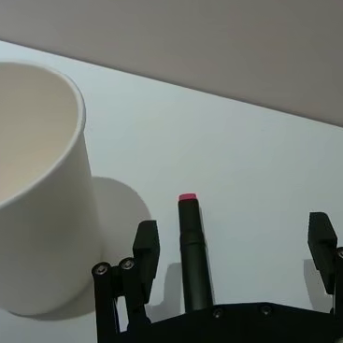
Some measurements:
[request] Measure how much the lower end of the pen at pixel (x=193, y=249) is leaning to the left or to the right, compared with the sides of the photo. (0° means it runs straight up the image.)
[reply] To the right by 6°.
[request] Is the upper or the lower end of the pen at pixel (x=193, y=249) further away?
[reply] The upper end.
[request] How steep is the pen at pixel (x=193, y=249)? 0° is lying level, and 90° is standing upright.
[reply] 3°.
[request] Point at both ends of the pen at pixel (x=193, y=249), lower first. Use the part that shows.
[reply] (x=199, y=310) and (x=187, y=194)
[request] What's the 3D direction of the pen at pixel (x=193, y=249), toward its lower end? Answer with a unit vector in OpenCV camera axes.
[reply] [0.07, 0.83, -0.55]
